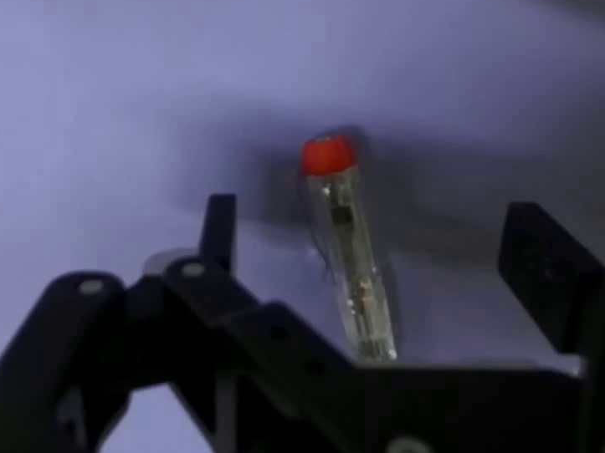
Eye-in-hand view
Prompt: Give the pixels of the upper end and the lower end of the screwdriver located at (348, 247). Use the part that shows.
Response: (319, 137) and (378, 364)

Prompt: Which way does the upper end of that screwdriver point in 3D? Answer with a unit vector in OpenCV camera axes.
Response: x=-0.25, y=-0.90, z=-0.35

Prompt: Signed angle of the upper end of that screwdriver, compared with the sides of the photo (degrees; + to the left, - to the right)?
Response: 15

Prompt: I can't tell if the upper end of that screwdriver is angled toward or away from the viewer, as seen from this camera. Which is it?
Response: toward

